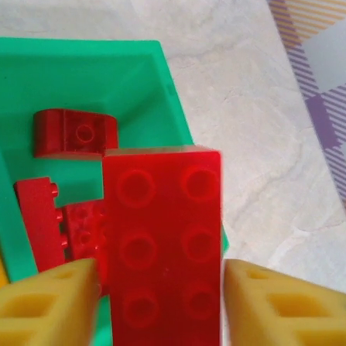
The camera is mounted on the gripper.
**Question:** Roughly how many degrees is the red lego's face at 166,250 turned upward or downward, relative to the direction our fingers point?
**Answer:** upward by 19°

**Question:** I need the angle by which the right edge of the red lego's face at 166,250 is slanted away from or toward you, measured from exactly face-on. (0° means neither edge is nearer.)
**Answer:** away from me by 7°

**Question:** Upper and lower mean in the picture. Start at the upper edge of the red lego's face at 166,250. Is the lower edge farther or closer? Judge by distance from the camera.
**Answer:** farther

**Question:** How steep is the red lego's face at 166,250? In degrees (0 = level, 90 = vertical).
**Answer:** 34°

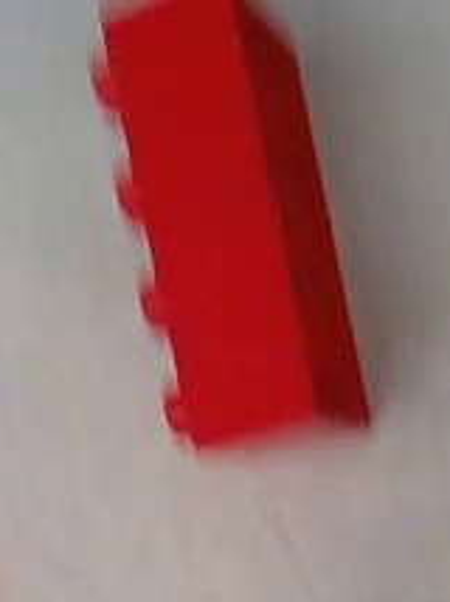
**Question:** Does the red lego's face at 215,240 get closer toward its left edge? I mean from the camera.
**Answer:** nope

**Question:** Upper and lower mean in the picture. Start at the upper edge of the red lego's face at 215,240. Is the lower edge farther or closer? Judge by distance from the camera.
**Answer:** closer

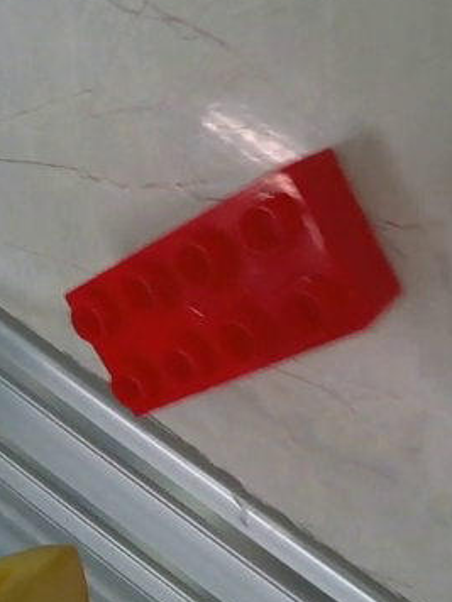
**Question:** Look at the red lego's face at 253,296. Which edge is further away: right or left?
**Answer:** the left edge

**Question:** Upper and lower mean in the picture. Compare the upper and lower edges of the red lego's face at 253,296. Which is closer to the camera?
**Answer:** the upper edge

